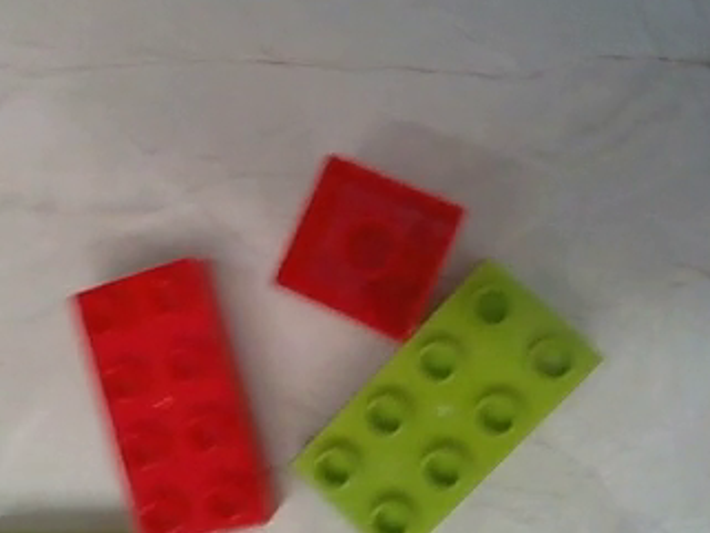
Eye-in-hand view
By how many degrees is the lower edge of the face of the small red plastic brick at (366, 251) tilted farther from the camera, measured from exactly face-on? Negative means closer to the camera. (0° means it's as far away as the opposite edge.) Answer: 1
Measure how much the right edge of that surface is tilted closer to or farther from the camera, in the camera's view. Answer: Closer to the camera by 5 deg.
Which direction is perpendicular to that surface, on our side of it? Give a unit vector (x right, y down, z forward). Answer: x=-0.09, y=0.04, z=-1.00
